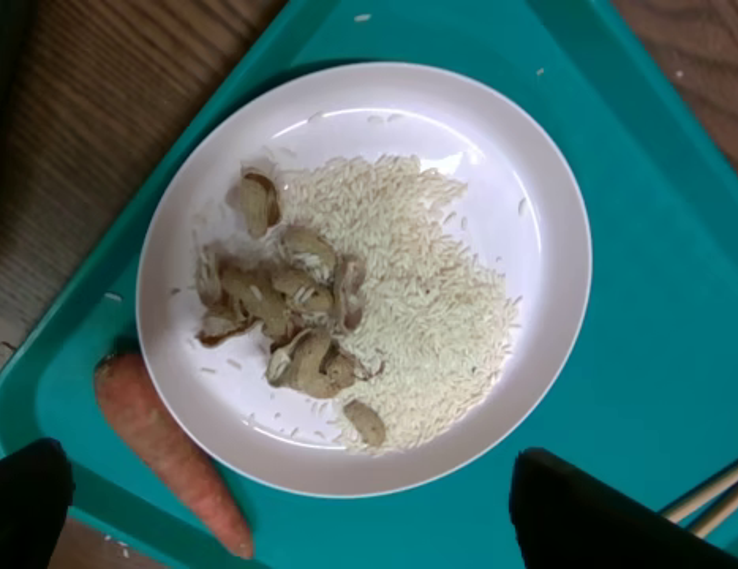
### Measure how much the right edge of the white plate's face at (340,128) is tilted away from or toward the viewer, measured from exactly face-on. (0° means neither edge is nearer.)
Away by 12 degrees

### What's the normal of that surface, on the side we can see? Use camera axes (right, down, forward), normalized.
x=0.26, y=0.32, z=-0.91

